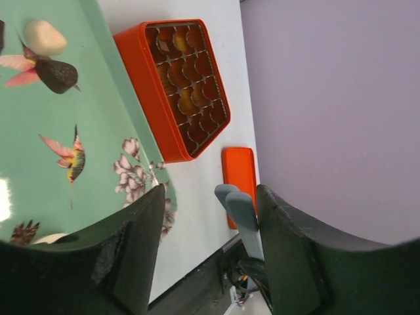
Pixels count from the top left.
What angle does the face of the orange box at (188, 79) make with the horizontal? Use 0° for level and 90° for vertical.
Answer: 4 degrees
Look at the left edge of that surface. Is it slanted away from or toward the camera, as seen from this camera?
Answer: toward
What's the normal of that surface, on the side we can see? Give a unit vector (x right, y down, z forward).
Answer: x=0.85, y=-0.07, z=-0.52
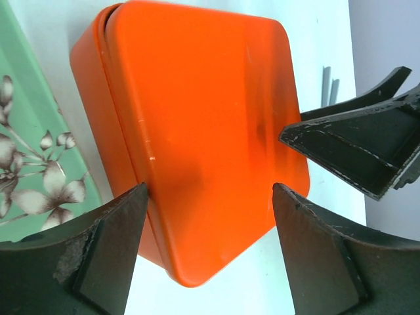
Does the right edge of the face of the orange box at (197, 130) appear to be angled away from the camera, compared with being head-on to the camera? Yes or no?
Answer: yes
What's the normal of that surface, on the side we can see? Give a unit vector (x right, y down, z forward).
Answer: x=0.66, y=-0.02, z=-0.75
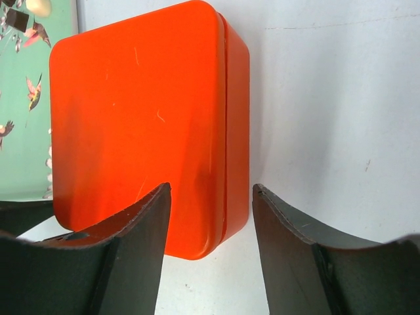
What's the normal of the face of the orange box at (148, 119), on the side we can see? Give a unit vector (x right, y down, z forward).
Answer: x=-0.46, y=0.01, z=-0.89
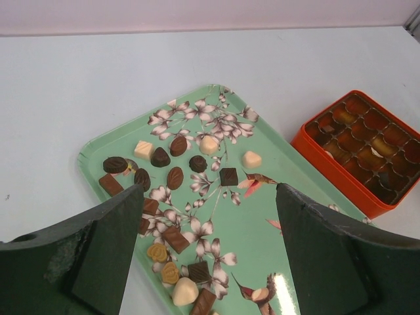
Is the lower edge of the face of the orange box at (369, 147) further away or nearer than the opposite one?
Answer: nearer
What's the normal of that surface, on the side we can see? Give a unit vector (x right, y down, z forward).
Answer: x=0.06, y=-0.50, z=-0.86
